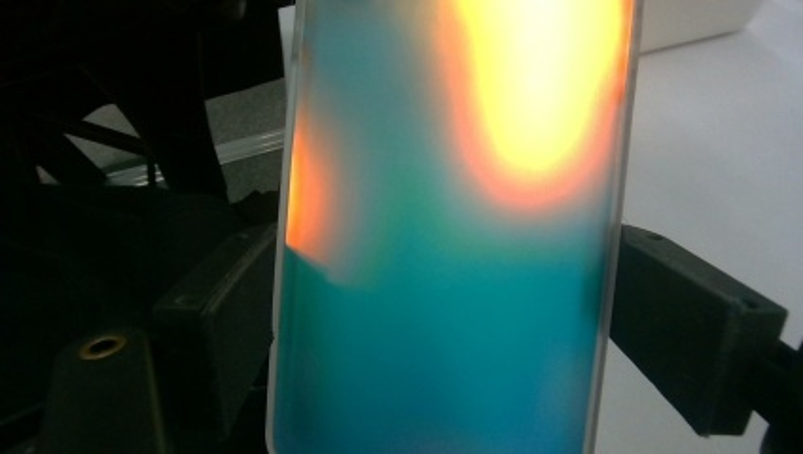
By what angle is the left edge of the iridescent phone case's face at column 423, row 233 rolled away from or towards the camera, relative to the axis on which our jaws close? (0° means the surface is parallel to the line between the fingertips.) Away by 2 deg.
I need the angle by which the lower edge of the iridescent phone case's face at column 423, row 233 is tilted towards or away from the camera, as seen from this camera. Away by 7 deg.
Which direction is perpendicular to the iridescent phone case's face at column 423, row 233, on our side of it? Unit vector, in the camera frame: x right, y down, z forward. x=-0.02, y=0.11, z=-0.99
